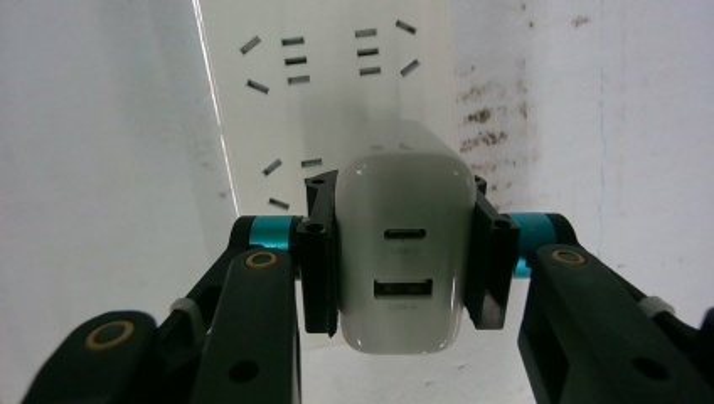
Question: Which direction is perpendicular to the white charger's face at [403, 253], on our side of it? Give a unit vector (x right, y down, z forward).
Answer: x=0.01, y=0.31, z=-0.95

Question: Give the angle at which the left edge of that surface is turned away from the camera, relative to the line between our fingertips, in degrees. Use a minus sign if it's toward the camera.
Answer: 0

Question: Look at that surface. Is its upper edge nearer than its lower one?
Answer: Yes

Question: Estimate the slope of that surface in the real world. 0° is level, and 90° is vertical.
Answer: 8°

